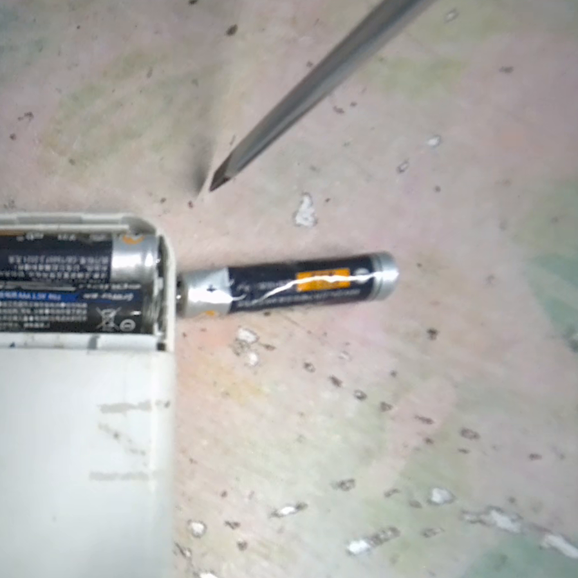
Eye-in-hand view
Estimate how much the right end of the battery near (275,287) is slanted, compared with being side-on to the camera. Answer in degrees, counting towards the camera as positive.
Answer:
-31
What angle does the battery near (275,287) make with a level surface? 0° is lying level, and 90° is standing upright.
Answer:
6 deg
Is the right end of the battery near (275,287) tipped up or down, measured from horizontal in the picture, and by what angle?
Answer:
6 deg up
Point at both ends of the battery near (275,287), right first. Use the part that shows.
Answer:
(398,275) and (178,296)
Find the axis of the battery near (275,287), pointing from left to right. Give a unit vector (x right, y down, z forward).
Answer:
x=0.85, y=-0.05, z=0.52
